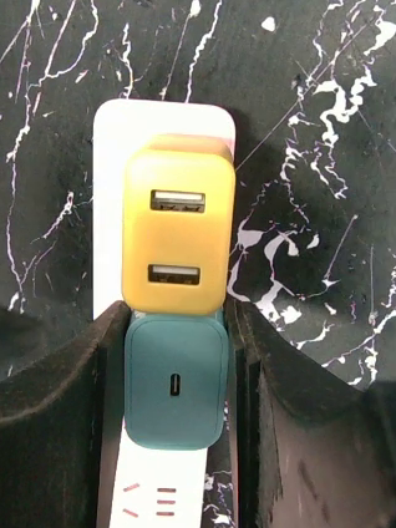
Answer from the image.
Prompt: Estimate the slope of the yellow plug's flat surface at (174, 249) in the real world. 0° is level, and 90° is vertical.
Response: 18°

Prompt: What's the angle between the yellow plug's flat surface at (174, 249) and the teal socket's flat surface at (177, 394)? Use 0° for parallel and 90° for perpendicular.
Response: 2°

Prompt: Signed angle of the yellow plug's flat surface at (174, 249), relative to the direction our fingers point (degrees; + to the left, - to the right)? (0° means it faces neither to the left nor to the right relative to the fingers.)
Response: 4

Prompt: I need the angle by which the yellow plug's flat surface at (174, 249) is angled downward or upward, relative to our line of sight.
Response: downward by 13°

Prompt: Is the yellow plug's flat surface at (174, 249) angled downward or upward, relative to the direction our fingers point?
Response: upward

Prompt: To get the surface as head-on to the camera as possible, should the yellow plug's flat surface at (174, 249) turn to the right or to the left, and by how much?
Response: turn it to the right by 6°

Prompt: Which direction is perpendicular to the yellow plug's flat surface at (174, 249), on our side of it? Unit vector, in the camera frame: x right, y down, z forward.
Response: x=-0.05, y=0.25, z=-0.97

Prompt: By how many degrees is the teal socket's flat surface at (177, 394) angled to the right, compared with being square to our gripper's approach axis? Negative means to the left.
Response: -3

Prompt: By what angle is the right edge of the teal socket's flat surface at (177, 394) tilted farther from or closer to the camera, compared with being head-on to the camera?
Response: closer to the camera by 5°

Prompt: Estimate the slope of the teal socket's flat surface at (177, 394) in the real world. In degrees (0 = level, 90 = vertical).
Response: 19°

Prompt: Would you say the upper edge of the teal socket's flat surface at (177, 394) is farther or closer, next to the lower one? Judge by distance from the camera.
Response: closer

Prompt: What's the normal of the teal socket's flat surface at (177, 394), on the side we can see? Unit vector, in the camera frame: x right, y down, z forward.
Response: x=-0.04, y=0.27, z=-0.96

